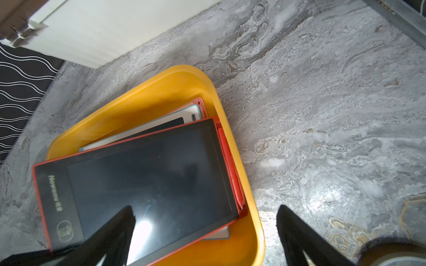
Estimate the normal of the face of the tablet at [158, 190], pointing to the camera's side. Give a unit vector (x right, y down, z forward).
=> x=0.05, y=-0.08, z=-1.00
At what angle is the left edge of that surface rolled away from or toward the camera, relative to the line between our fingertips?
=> 1° toward the camera.
